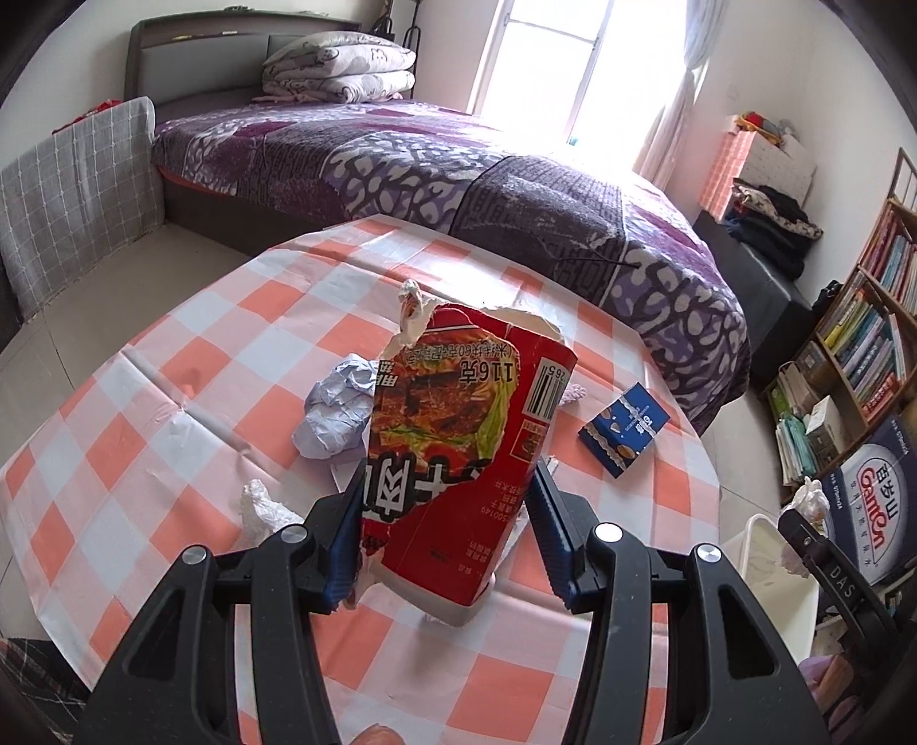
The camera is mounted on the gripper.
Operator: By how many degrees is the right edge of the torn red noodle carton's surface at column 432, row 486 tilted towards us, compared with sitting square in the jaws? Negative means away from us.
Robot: 4
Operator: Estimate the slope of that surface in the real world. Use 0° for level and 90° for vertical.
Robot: 43°
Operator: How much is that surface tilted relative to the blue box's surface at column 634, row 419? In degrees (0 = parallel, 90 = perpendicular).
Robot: 40°
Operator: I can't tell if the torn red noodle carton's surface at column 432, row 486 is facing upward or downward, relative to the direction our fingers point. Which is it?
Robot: up
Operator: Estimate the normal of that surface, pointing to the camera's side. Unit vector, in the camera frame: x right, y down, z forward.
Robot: (-0.04, -0.05, -1.00)
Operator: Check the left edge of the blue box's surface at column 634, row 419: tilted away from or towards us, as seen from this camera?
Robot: towards
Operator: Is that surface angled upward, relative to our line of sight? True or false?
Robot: true
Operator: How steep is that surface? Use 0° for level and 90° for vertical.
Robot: 3°
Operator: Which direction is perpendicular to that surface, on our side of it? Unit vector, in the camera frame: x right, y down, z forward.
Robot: (0.24, -0.63, -0.74)
